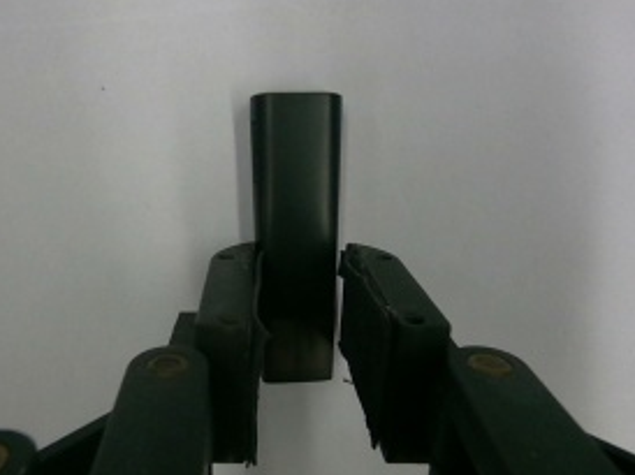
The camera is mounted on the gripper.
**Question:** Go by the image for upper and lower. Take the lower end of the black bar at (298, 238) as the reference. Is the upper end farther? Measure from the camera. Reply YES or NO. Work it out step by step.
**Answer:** Ends: upper (292, 92); lower (302, 381)
Axis, lower to upper (right, down, forward): x=-0.03, y=-0.98, z=-0.19
Result: NO

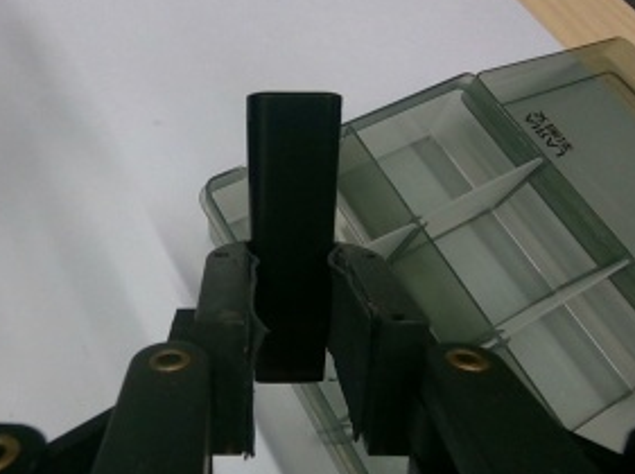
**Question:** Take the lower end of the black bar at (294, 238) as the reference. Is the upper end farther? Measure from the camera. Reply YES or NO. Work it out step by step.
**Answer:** Ends: upper (290, 92); lower (297, 381)
Axis, lower to upper (right, down, forward): x=-0.01, y=-0.95, z=-0.30
Result: NO

